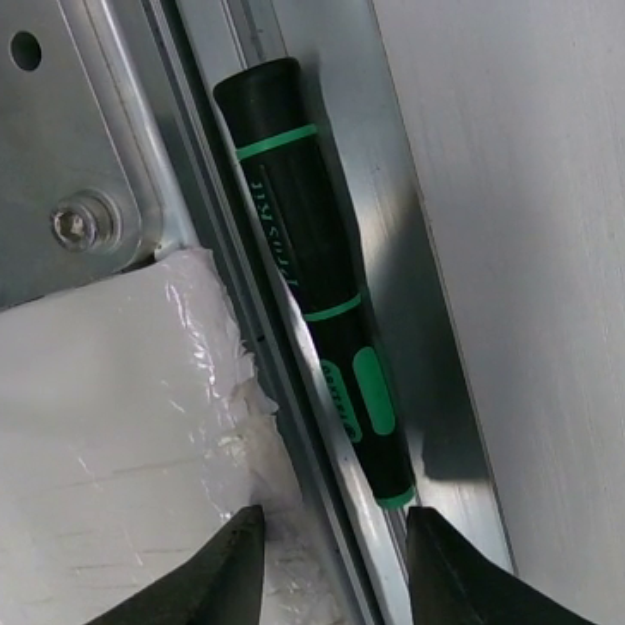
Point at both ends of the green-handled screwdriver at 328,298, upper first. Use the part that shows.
249,68 and 400,506
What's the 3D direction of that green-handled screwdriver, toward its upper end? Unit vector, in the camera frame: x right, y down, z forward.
(-0.33, -0.92, -0.19)
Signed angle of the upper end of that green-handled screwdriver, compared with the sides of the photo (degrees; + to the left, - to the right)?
19
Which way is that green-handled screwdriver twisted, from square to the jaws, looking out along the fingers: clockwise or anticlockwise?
Anticlockwise.
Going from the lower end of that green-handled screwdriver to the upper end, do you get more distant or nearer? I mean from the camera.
Nearer.
